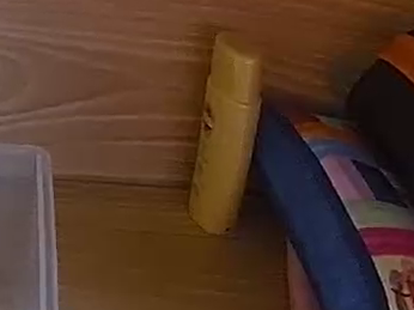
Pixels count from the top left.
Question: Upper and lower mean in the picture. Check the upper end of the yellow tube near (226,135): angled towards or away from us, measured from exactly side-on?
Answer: towards us

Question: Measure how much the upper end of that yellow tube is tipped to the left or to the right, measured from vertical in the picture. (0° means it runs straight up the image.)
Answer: 9 degrees to the right

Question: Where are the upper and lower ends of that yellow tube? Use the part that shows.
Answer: (238,36) and (208,232)

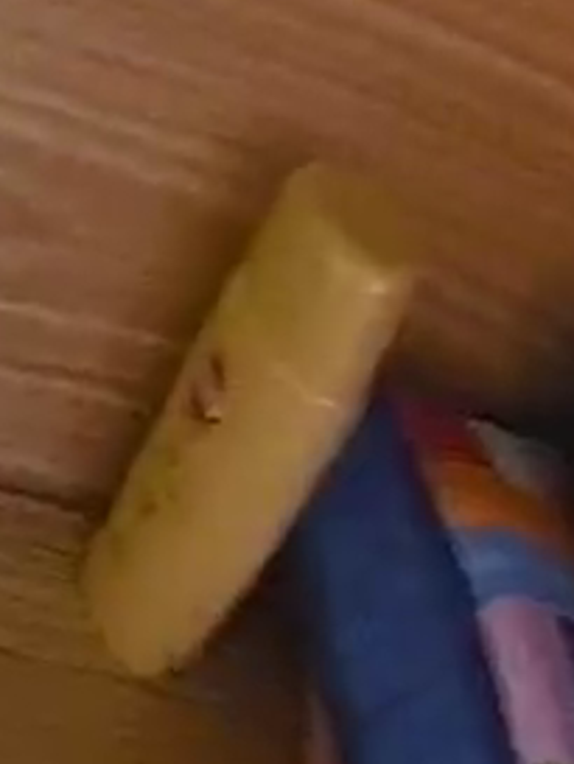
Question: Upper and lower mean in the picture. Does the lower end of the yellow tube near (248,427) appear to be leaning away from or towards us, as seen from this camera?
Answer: away from us

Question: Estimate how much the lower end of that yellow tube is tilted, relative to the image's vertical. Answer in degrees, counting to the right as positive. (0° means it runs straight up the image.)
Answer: -28

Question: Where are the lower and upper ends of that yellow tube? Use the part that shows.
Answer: (113,665) and (367,181)

